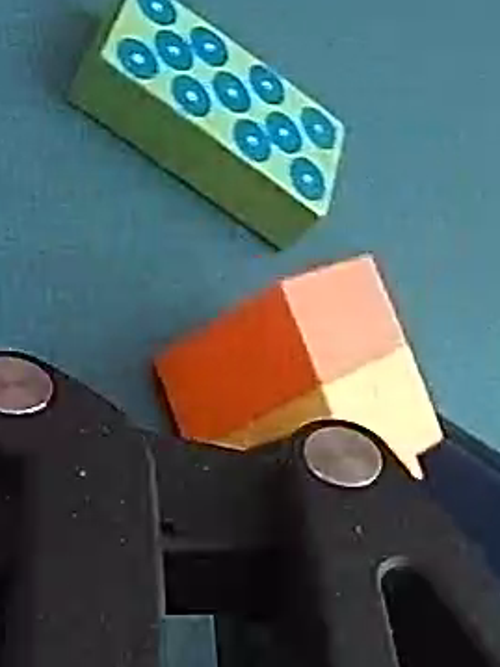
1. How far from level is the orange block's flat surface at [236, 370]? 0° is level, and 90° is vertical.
90 degrees.
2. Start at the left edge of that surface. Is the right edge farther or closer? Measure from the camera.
Closer.
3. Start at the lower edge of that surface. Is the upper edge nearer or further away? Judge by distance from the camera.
Nearer.
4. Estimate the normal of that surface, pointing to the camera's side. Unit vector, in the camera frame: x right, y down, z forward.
(-0.72, 0.10, -0.69)
